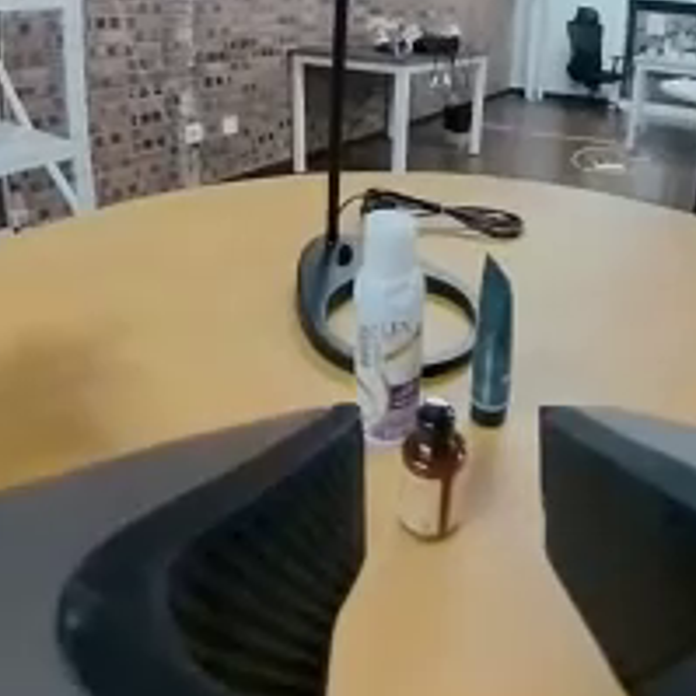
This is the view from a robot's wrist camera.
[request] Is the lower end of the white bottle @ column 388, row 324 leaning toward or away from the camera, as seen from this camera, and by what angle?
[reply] Away by 29 deg
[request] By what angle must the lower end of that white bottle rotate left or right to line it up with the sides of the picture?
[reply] 0 deg
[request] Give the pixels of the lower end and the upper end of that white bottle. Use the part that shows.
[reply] column 388, row 442 and column 389, row 211
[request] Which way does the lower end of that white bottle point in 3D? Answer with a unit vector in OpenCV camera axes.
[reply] [0.02, 0.87, 0.50]
